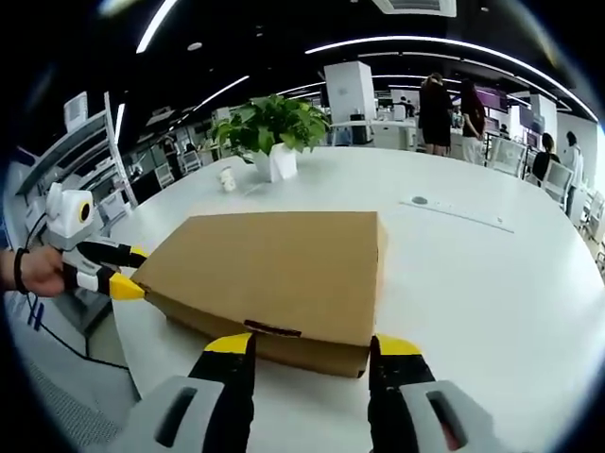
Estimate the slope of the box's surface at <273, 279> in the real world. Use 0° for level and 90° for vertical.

1 deg.

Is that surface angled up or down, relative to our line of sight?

Up.

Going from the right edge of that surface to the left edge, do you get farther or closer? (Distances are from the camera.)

Farther.

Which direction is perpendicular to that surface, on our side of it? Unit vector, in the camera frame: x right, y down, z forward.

x=-0.19, y=-0.84, z=-0.51

